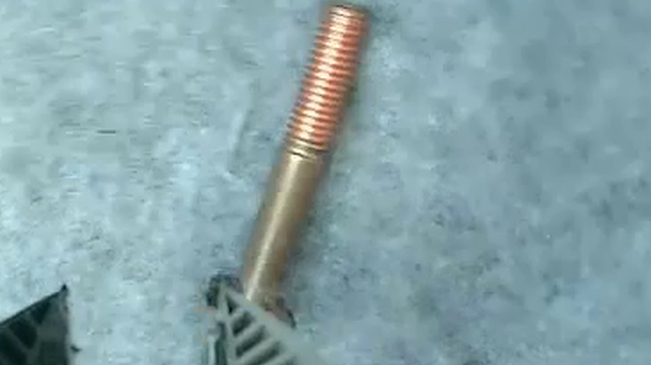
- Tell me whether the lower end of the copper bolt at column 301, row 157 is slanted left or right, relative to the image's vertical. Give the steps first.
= Ends: lower column 254, row 303; upper column 351, row 4
Result: Left
